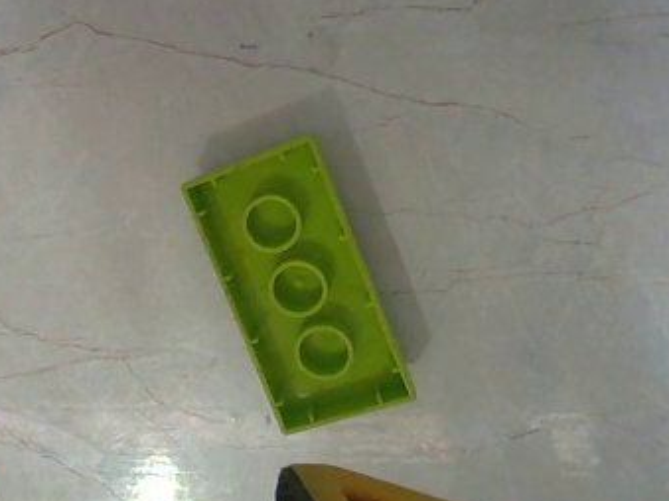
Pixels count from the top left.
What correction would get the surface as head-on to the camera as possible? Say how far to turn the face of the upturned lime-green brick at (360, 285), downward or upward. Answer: Turn it upward by 15 degrees.
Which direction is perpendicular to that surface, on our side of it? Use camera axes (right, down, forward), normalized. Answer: [-0.02, 0.23, -0.97]
